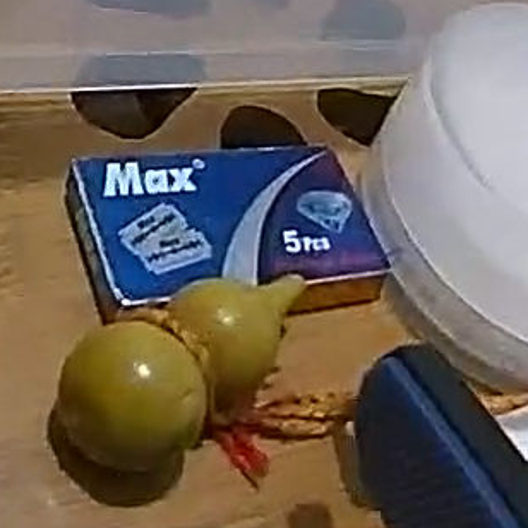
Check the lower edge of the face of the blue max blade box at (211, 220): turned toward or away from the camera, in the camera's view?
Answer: Toward the camera
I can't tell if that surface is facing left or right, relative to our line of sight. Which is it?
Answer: Right
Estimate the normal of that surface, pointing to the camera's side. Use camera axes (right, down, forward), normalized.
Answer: x=0.35, y=-0.58, z=-0.73
